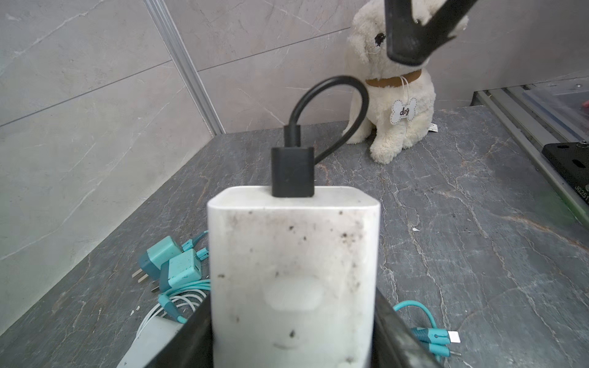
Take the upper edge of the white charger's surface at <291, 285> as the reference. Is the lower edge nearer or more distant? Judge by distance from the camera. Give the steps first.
Normal (right, down, forward): [-0.01, 0.10, -0.99]
Result: more distant
